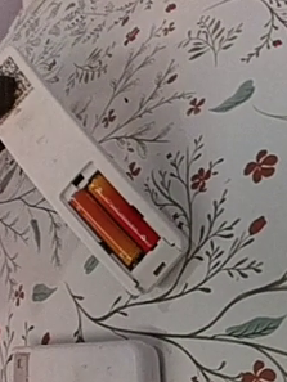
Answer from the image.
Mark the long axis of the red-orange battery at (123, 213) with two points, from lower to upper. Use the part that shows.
(155, 246) and (91, 178)
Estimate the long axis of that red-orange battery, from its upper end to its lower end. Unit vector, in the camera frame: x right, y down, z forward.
[0.69, 0.69, -0.20]
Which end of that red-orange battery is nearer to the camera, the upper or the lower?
lower
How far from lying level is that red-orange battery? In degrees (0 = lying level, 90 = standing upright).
38°
